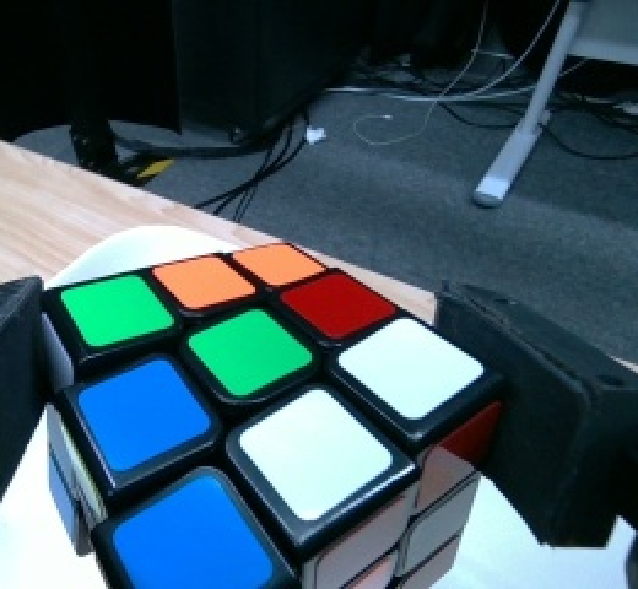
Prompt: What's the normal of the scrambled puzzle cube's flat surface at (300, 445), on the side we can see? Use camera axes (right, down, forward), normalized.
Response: [0.15, -0.75, -0.64]

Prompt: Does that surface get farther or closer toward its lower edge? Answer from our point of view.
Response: Closer

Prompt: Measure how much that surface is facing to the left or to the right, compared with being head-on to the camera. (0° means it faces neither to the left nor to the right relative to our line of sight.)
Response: Right by 10°

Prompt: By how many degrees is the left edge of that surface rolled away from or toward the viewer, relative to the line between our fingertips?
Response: Away by 1°

